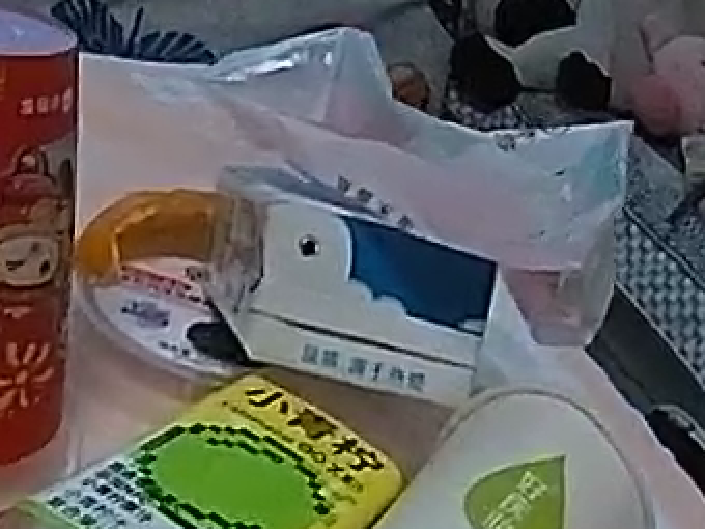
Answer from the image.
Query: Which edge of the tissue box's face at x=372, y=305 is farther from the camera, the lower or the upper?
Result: the lower edge
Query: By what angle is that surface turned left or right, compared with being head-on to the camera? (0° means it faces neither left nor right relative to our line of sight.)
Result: right by 14 deg
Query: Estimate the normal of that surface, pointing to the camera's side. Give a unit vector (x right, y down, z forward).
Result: x=0.22, y=0.13, z=-0.97
